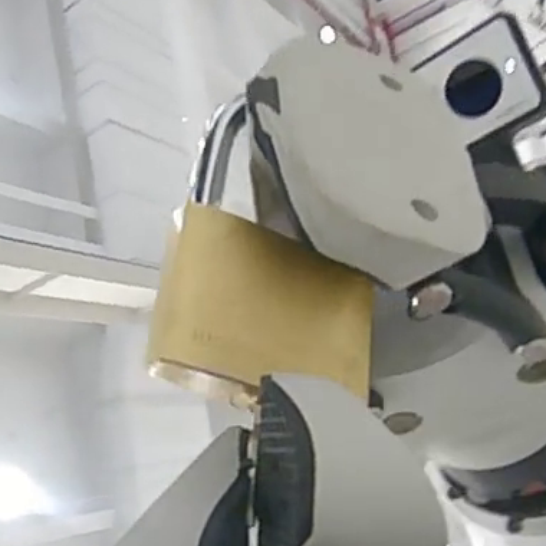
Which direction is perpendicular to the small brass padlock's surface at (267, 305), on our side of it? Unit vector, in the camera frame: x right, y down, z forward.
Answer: [0.43, -0.46, -0.78]
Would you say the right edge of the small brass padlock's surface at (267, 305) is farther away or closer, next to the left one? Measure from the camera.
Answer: Farther away.
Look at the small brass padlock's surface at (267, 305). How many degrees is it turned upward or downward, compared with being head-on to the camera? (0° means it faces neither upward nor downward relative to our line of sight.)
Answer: 28 degrees up.
